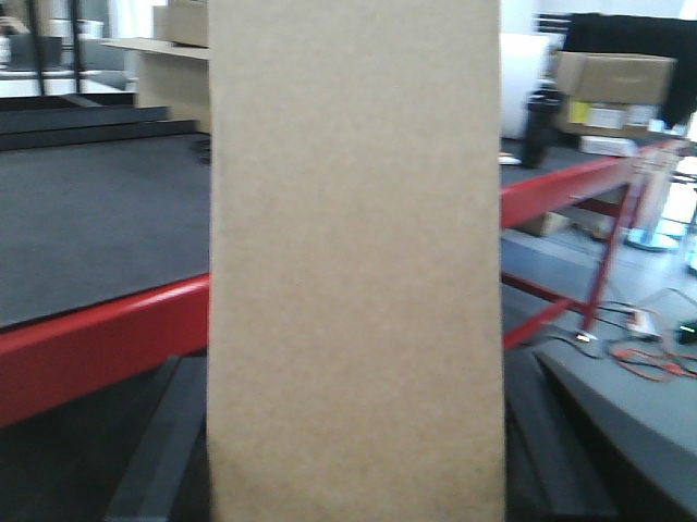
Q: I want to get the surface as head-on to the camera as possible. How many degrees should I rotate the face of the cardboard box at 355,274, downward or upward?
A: Turn it 3° up
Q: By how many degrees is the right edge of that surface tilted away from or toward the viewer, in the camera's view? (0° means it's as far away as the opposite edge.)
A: 2° away
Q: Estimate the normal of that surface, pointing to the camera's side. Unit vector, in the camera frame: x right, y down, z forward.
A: x=0.02, y=0.02, z=-1.00
